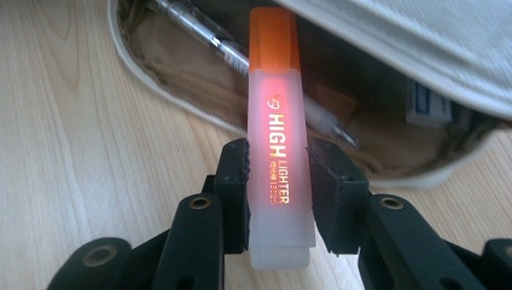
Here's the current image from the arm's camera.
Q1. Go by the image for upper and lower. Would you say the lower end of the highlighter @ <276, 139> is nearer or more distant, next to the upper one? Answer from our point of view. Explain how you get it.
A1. Ends: lower <285, 269>; upper <267, 7>
Axis, upper to lower (right, down, forward): x=0.04, y=0.94, z=-0.35
Result: nearer

